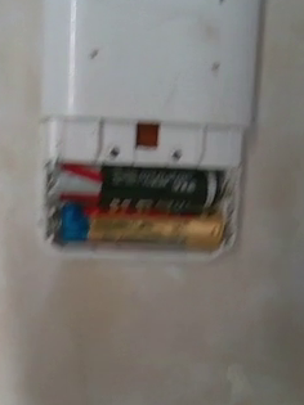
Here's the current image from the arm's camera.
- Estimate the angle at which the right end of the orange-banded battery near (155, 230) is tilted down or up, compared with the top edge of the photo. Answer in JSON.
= {"direction": "down", "degrees": 3}
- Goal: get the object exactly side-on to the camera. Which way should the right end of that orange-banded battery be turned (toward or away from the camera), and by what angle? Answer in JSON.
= {"turn": "toward", "degrees": 15}
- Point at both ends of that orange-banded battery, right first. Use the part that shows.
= (224, 234) and (88, 226)
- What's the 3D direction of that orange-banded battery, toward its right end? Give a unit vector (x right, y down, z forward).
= [0.97, 0.07, 0.24]
